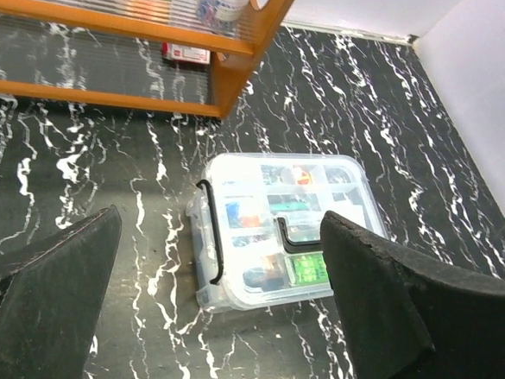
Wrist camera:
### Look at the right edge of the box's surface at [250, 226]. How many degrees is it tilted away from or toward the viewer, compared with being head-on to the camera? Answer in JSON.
{"direction": "away", "degrees": 26}

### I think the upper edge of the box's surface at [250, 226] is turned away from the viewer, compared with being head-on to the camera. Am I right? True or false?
True

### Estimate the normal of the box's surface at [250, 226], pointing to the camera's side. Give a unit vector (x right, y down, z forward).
(0.43, -0.37, -0.82)

